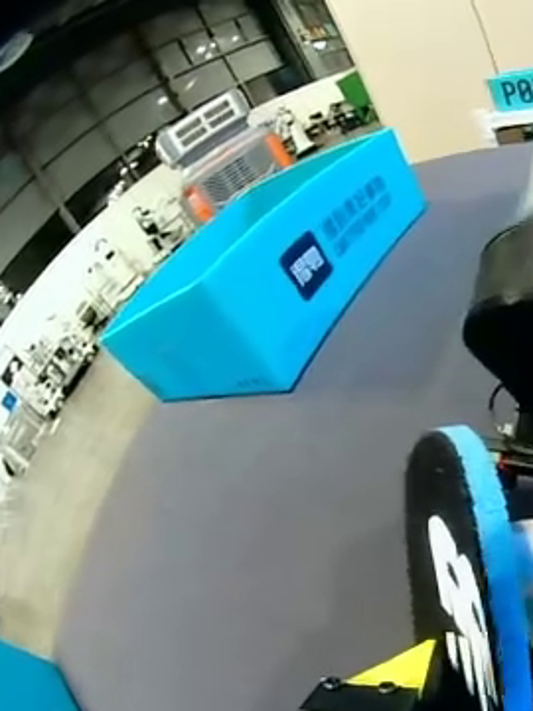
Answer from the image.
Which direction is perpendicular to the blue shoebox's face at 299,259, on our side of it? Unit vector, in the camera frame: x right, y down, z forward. (0.63, -0.07, -0.78)
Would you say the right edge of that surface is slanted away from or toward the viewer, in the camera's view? away
